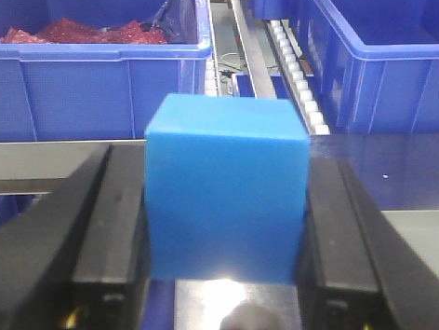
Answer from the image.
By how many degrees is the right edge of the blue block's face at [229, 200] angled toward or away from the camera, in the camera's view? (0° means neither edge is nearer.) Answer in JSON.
{"direction": "toward", "degrees": 1}
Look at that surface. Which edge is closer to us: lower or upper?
Upper
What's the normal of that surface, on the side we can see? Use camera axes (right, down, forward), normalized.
x=-0.03, y=0.60, z=-0.80
